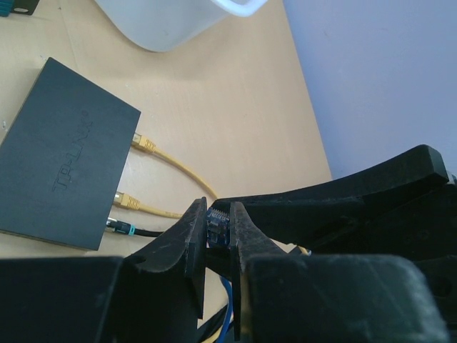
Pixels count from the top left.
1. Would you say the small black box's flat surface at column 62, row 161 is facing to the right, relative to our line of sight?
Yes.
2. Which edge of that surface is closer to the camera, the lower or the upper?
Lower.
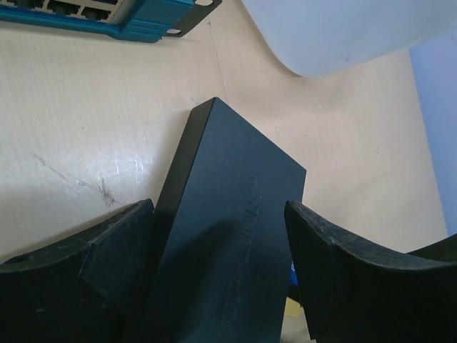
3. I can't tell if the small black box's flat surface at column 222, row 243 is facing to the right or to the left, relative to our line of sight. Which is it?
Right.
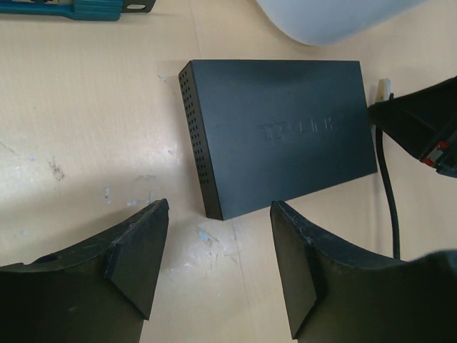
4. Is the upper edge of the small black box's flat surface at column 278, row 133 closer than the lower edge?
No.
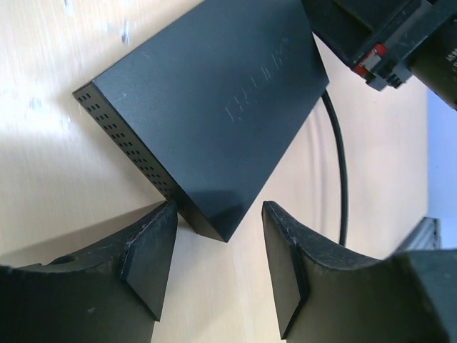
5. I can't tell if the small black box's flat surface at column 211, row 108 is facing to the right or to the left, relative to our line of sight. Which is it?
Right.
